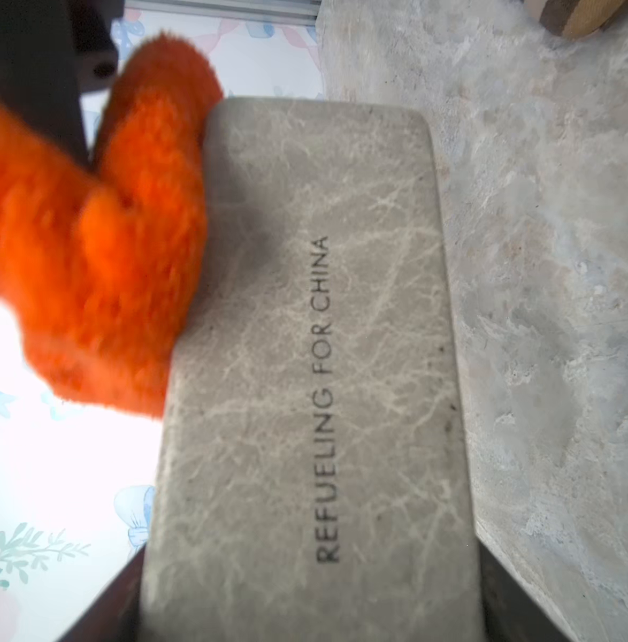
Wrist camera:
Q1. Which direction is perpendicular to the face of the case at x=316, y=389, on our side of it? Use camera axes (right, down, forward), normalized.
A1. x=0.05, y=-0.40, z=-0.92

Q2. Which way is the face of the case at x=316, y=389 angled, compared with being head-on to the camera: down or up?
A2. up

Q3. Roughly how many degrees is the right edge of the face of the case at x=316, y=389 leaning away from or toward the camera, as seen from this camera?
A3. away by 3 degrees

